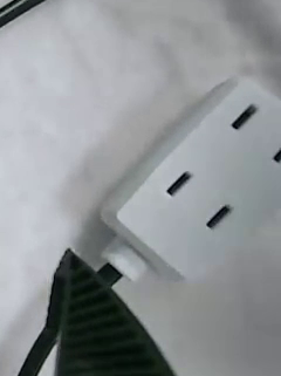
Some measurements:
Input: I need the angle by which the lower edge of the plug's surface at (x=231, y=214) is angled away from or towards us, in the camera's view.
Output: 3° away from us
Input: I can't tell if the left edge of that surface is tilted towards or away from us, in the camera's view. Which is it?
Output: towards us
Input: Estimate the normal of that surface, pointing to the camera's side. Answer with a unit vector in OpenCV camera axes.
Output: [0.36, 0.00, -0.93]
